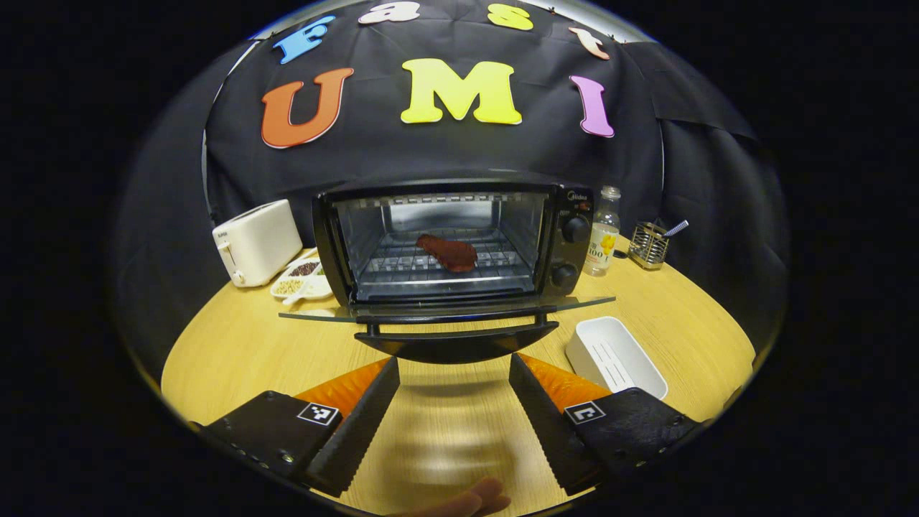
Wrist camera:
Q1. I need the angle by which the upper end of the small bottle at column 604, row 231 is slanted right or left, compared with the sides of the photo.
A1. Right by 9 degrees.

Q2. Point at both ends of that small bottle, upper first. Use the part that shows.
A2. column 609, row 185 and column 594, row 276

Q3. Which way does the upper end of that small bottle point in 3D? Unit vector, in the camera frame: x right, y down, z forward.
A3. [0.03, -0.95, -0.31]

